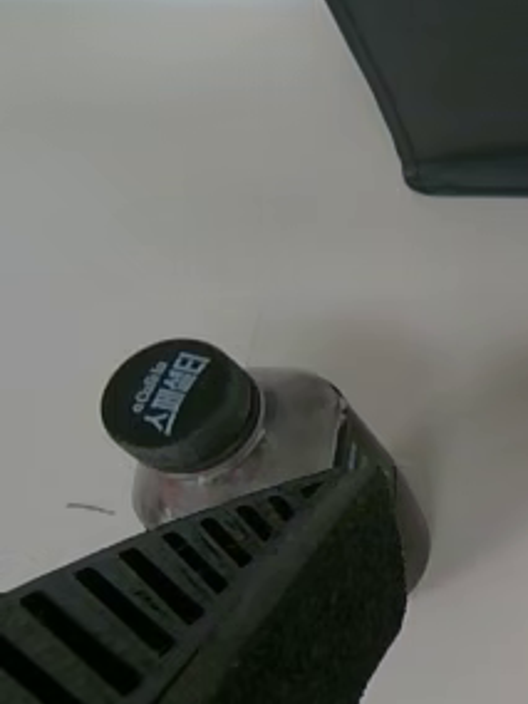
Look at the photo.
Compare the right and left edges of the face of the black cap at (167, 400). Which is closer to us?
The right edge.
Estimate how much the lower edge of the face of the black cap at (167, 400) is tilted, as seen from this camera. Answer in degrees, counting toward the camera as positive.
29
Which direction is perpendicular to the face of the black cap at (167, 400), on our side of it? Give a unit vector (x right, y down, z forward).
x=-0.38, y=-0.48, z=-0.79
